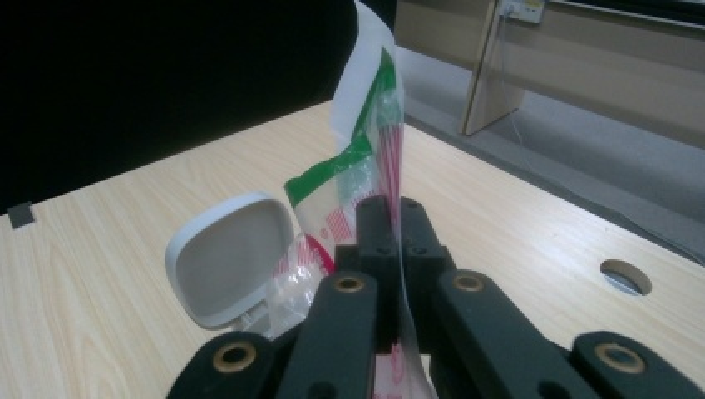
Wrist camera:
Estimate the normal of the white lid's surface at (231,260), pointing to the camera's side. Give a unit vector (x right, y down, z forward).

(0.75, 0.46, -0.48)

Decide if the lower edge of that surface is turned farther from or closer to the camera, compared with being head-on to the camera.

farther

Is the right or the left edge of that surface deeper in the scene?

right

